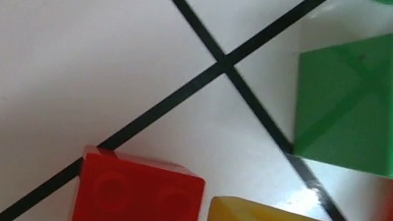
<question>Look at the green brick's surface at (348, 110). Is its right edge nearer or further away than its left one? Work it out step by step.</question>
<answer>Normal (right, down, forward): (-0.95, -0.08, -0.29)
Result: nearer</answer>
